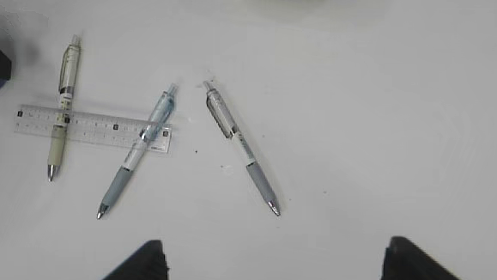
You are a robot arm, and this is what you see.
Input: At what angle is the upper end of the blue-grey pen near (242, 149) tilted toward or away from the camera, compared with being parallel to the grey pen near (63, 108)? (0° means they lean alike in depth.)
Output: 5 degrees away
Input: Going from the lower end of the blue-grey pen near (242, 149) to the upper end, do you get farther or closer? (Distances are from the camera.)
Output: farther
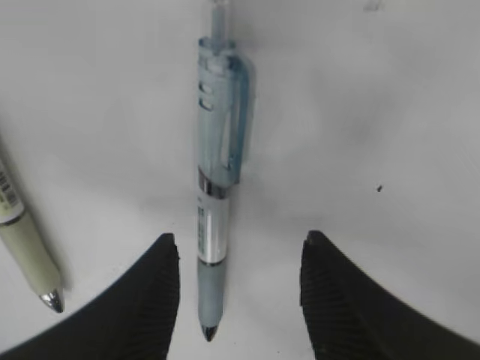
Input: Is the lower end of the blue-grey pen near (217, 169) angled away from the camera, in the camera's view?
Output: yes
